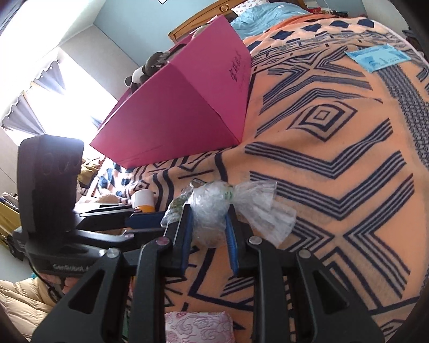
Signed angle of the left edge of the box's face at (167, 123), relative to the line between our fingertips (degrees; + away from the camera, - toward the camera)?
13
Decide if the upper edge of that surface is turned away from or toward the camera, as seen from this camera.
toward
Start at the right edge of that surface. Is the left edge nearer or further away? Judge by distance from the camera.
further away
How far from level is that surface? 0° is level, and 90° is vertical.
89°
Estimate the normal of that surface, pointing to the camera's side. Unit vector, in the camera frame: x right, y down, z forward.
(-0.21, 0.88, -0.43)
